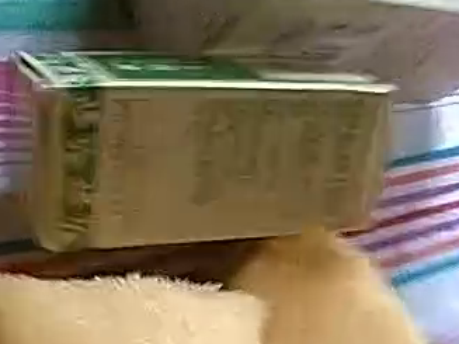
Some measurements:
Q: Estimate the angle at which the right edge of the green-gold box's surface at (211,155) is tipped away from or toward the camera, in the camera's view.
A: 26° away
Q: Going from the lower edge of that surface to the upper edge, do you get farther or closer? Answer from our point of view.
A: closer
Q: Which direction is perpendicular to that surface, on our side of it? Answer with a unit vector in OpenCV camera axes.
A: x=0.45, y=0.20, z=-0.87
